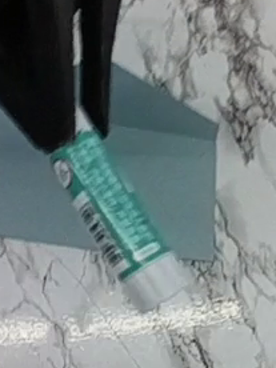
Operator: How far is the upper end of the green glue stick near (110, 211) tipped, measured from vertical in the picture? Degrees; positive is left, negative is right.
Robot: 31
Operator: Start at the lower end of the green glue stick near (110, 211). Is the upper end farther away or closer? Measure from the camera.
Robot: farther away
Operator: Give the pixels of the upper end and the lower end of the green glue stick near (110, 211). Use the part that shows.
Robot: (58, 120) and (165, 300)
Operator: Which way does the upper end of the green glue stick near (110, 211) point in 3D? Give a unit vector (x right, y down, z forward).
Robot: [-0.51, -0.84, 0.19]
